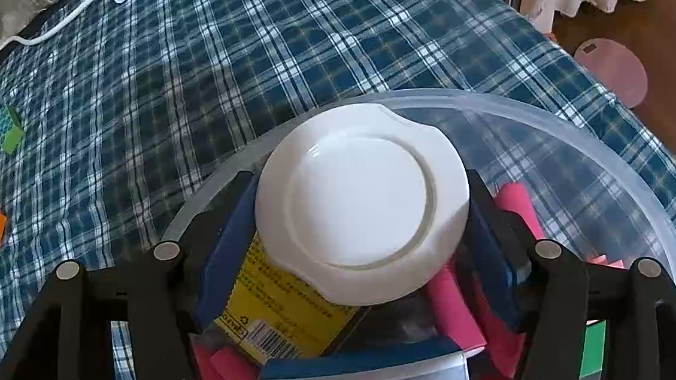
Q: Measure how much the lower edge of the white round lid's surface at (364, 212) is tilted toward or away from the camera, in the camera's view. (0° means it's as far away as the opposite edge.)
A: Toward by 17°
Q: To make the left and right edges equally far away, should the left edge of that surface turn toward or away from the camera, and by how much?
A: Turn it toward the camera by 7°
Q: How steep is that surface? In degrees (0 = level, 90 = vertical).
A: 3°
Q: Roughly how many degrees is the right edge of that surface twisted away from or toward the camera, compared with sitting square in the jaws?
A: Toward by 8°
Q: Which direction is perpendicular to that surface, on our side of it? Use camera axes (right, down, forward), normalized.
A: [-0.18, -0.36, -0.92]
